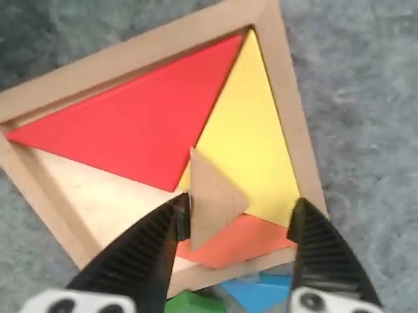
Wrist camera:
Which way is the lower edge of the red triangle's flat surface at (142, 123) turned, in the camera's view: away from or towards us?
away
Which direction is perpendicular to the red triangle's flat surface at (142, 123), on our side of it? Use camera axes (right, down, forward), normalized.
[0.11, 0.36, -0.93]
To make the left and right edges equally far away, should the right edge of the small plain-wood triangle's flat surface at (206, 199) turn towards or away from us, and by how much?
turn it 18 degrees away from us
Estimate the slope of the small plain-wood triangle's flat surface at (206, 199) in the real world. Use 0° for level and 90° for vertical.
26 degrees
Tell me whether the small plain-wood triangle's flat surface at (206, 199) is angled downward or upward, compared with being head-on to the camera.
down
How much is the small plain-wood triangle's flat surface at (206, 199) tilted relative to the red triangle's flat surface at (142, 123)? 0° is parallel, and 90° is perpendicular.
23 degrees
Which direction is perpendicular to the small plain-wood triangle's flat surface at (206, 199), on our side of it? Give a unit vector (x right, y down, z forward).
[-0.27, 0.27, -0.92]
